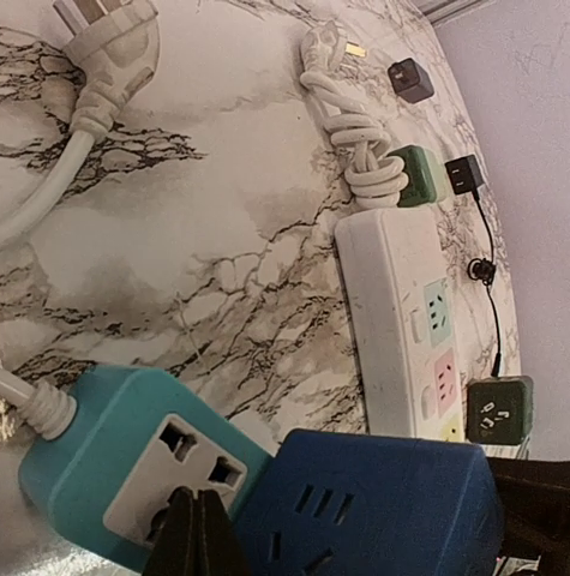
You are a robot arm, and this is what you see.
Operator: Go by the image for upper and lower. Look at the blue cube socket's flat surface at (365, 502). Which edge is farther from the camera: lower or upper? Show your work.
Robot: Normal (right, down, forward): (-0.57, -0.70, -0.43)
Result: The upper edge
